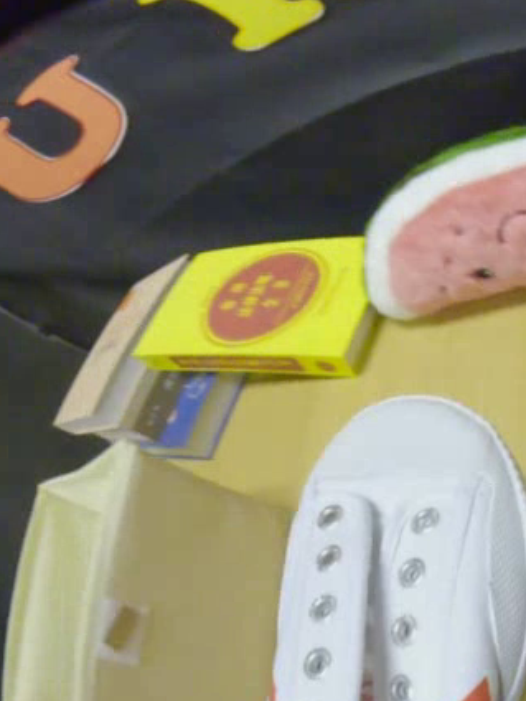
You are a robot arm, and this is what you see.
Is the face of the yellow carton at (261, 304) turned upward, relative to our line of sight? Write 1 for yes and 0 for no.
1

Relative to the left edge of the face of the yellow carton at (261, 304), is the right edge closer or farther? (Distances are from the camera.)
closer

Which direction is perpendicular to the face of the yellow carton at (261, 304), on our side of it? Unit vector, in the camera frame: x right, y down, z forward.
(-0.48, -0.53, -0.70)

